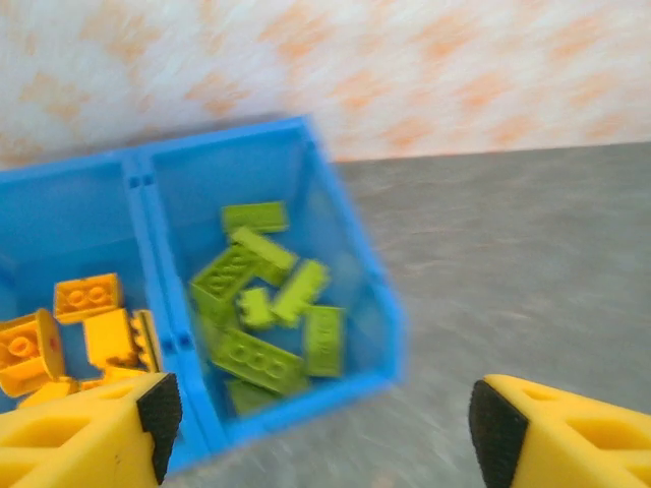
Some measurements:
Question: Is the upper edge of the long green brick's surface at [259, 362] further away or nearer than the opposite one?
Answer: Further away.

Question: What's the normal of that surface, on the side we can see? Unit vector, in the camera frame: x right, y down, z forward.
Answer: (0.16, -0.42, -0.89)

